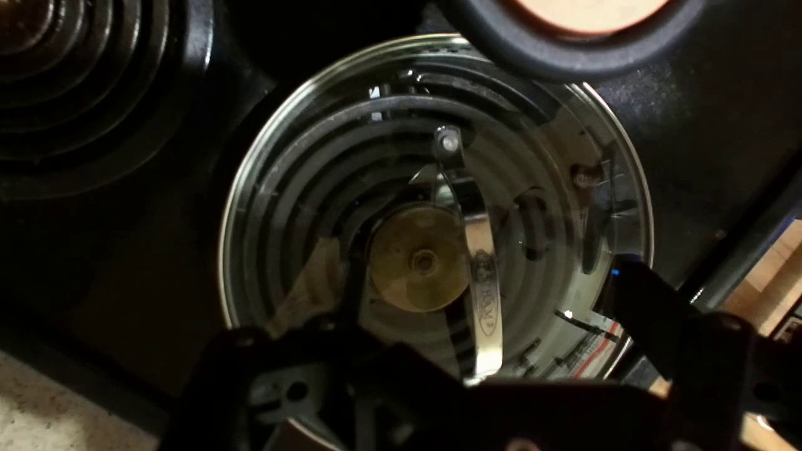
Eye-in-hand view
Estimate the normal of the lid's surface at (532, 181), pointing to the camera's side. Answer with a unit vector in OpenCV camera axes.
x=0.14, y=0.19, z=-0.97
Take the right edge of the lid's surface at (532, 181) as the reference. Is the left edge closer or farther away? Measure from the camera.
Closer
